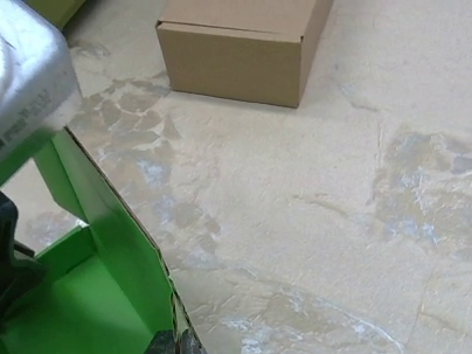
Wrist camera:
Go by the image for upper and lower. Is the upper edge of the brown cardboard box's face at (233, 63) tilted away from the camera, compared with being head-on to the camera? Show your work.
Normal (right, down, forward): (-0.29, 0.79, -0.54)
Result: No.

